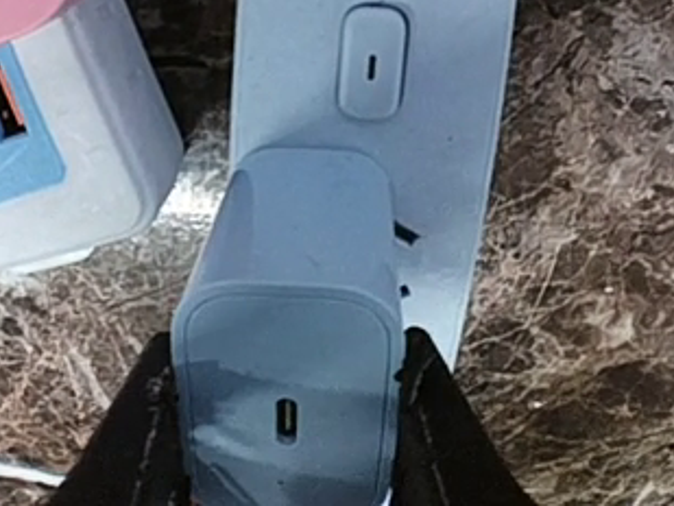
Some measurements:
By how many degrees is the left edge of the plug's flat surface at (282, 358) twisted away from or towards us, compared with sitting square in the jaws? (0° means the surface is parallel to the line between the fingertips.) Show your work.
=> Normal (right, down, forward): (-0.02, 0.46, -0.89)
Line between the fingertips: (1.00, -0.02, 0.06)
Result: Away by 5°.
